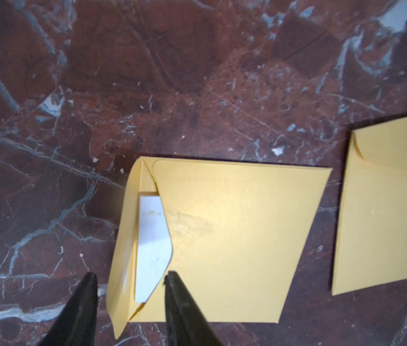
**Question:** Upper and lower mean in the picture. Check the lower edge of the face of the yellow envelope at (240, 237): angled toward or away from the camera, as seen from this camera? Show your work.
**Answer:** Normal (right, down, forward): (0.38, 0.29, -0.88)
Result: Away

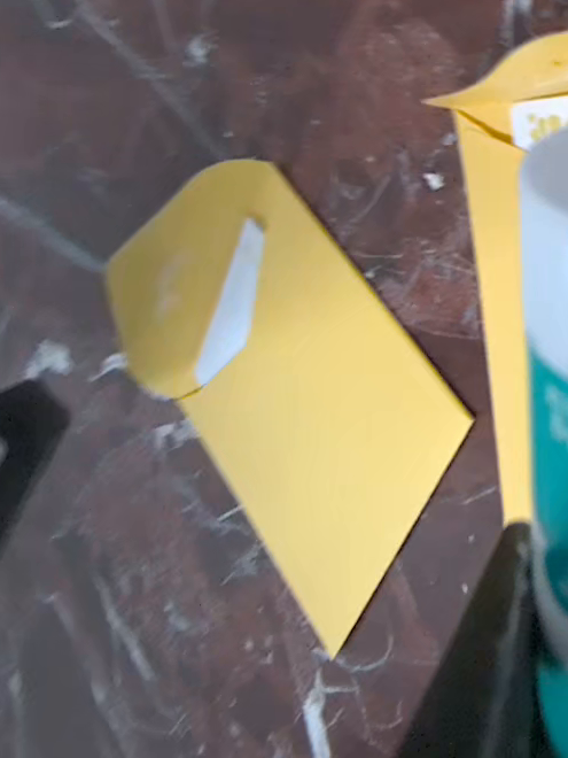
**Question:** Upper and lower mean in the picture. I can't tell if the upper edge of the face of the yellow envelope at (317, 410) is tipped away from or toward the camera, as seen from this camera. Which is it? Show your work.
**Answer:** Normal (right, down, forward): (-0.80, 0.27, -0.53)
Result: Toward

